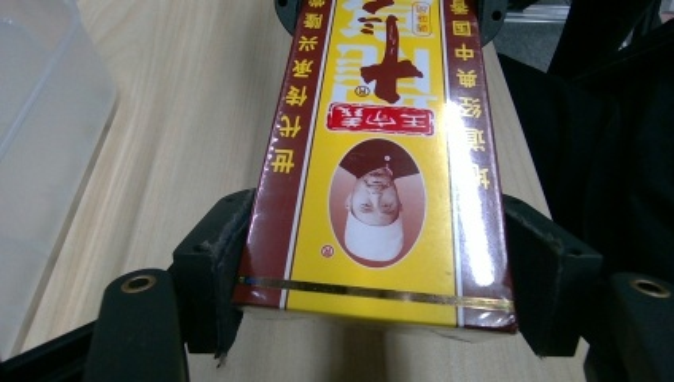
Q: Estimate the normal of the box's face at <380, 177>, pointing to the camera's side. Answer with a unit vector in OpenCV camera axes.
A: [-0.03, -0.43, -0.90]
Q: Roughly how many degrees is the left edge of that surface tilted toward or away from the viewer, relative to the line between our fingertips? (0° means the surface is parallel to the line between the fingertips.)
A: Away by 2°
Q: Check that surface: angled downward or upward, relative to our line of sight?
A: Up
